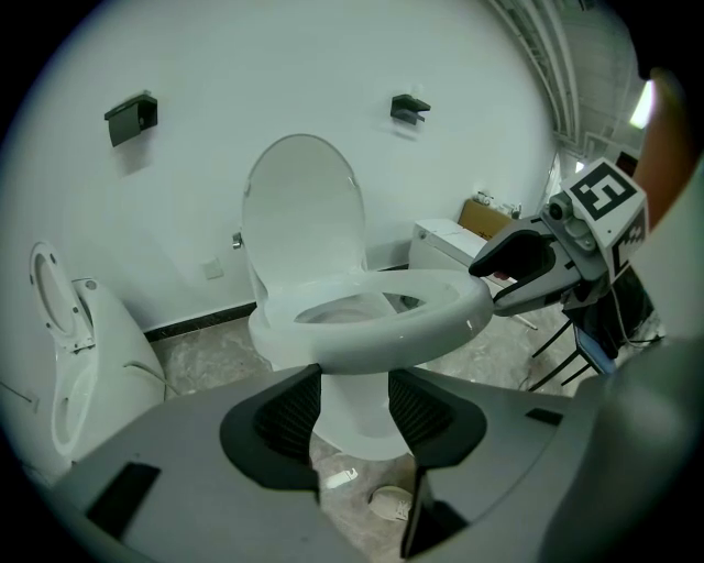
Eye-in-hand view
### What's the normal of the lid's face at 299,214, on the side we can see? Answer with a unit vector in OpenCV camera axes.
[0.47, 0.38, -0.79]

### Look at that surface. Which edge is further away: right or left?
The right edge

